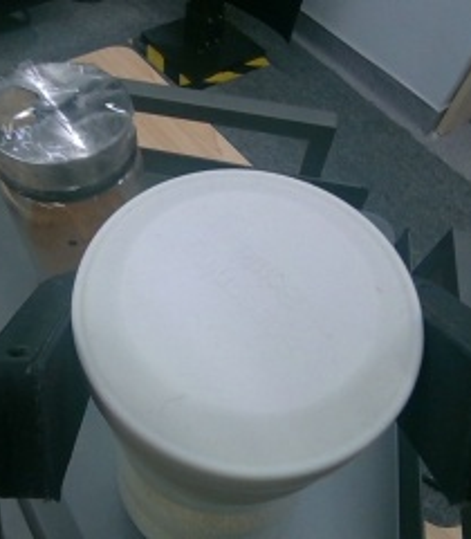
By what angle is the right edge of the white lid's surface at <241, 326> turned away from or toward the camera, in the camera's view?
7° away

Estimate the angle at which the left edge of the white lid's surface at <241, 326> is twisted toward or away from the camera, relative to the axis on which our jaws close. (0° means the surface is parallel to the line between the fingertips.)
1° toward

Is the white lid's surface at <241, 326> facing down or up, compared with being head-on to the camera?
Up

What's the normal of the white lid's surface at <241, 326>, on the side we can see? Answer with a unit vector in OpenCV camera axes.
[0.10, -0.55, -0.83]

